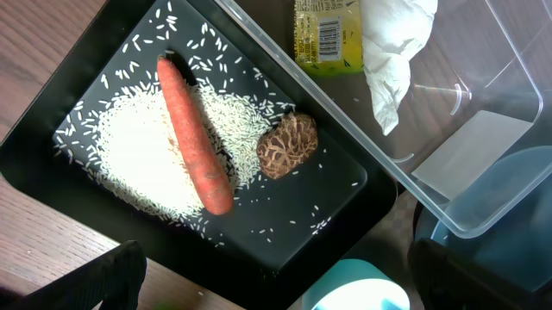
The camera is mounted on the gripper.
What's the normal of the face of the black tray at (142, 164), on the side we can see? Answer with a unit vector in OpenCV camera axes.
[0.17, 0.33, -0.93]

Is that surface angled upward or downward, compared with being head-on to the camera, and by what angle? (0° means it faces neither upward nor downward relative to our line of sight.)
Downward by 22°

